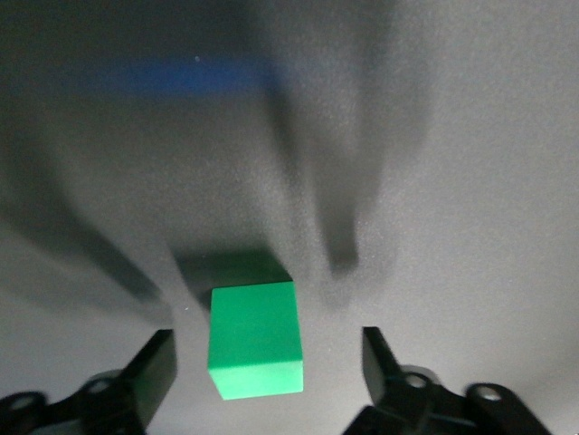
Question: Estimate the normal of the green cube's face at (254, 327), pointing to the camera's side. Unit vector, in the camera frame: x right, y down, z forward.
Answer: (-0.01, -0.66, -0.75)

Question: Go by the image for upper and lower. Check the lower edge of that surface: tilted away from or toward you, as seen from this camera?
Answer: Toward.

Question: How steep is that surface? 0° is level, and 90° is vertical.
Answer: 86 deg.

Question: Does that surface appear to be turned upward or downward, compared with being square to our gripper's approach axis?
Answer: Up.

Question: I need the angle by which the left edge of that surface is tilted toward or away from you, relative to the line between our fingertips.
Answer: Toward by 1 deg.

